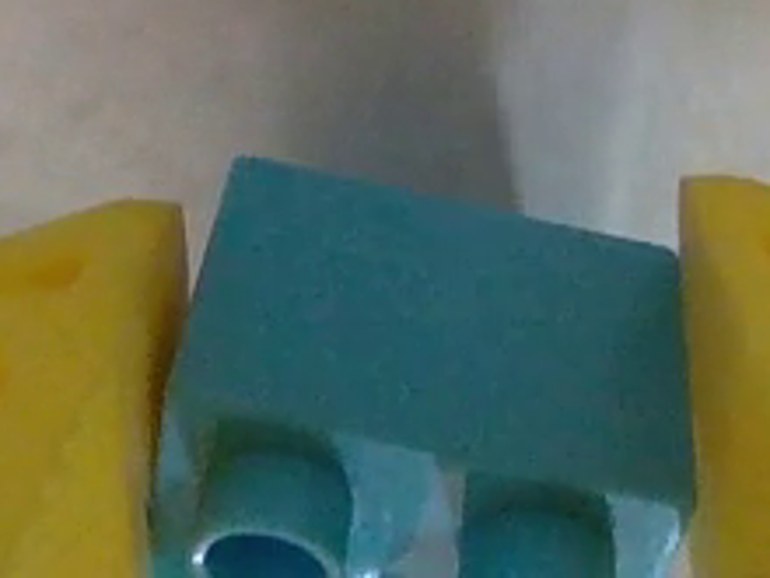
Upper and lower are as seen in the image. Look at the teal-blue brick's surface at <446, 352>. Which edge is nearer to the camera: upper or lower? The lower edge.
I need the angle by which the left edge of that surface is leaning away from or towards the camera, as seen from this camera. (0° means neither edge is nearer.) 10° towards the camera.
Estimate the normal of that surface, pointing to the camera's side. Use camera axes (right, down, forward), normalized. x=0.13, y=-0.44, z=-0.89
